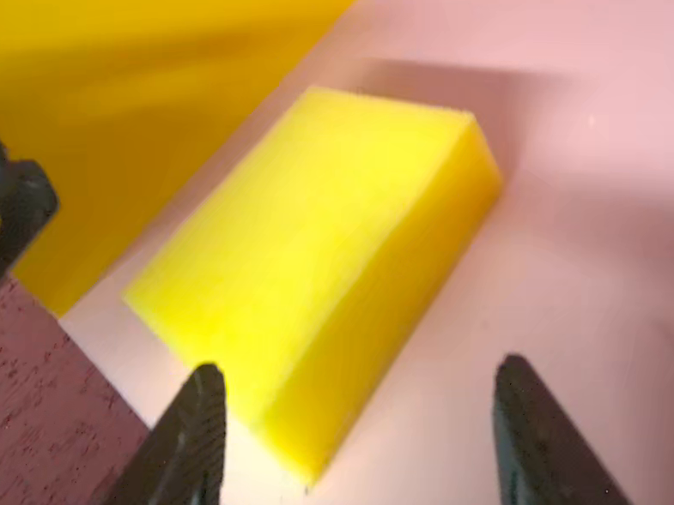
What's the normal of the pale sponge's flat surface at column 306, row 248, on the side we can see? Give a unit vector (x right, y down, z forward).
x=-0.45, y=-0.58, z=-0.67
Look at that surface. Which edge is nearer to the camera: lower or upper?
Lower
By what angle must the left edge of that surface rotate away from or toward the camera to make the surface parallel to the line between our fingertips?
Turn it toward the camera by 26°
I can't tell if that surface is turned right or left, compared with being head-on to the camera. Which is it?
Left
